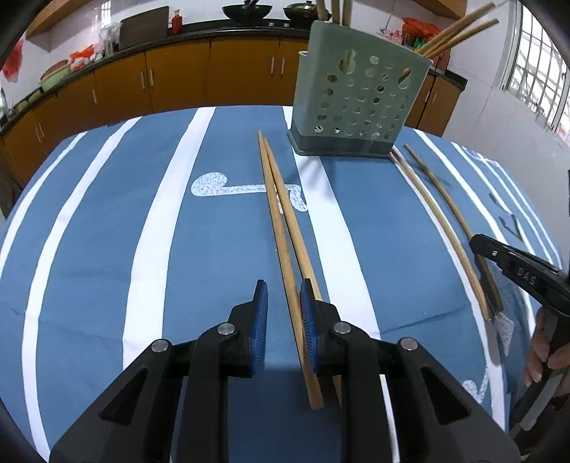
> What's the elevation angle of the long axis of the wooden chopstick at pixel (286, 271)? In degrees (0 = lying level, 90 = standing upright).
1°
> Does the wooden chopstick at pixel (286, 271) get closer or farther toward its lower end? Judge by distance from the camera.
closer
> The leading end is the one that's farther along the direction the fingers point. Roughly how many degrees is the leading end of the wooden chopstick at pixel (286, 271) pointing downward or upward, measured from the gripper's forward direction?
upward by 39°
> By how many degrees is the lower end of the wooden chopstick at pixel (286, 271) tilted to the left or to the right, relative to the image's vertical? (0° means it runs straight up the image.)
to the right by 11°
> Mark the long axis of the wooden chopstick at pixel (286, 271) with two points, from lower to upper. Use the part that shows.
(315, 409) and (259, 130)
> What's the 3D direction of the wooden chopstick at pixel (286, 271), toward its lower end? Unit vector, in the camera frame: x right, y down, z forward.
(0.17, 0.80, -0.57)
